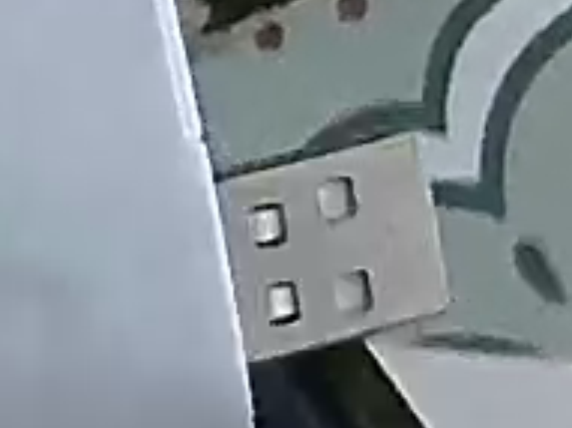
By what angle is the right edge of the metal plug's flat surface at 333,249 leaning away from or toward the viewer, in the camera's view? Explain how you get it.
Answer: Normal (right, down, forward): x=0.43, y=-0.01, z=-0.90
Result: 27 deg away
